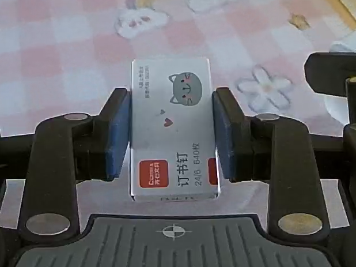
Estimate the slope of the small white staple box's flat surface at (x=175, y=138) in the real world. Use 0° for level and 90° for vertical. 10 deg
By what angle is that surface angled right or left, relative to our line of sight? left by 1 deg
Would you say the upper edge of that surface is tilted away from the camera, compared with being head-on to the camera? yes
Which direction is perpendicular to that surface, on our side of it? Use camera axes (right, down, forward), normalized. (-0.01, -0.37, -0.93)
